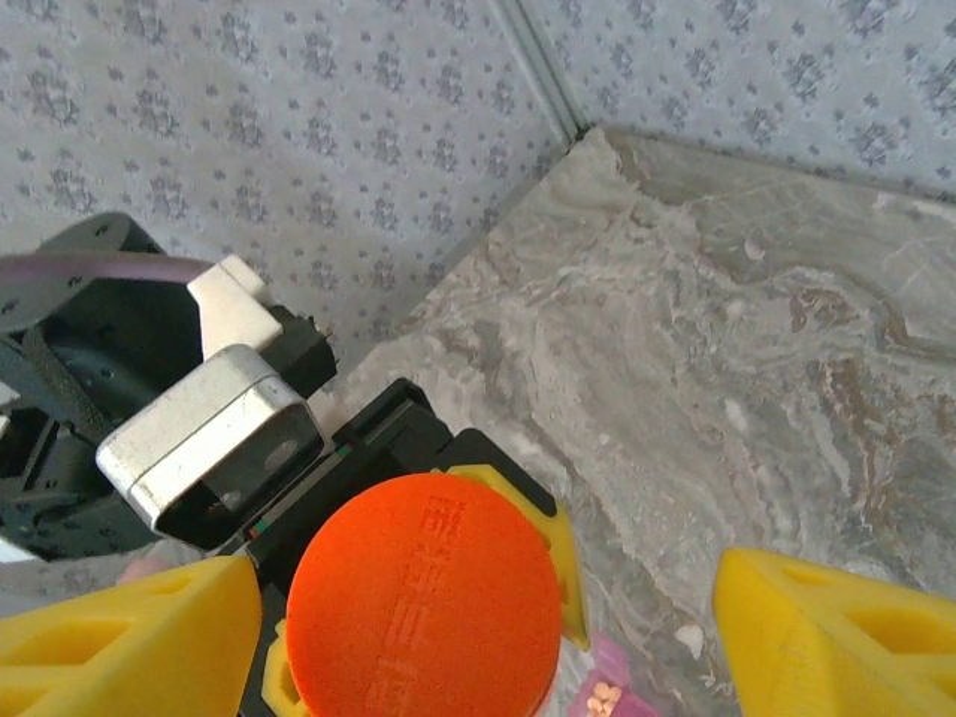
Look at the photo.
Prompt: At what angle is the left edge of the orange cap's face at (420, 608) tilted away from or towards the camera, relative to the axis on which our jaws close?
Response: 0°

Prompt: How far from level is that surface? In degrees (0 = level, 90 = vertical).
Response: 30°

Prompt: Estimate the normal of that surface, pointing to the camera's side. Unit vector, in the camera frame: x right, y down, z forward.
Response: (-0.01, -0.50, -0.87)

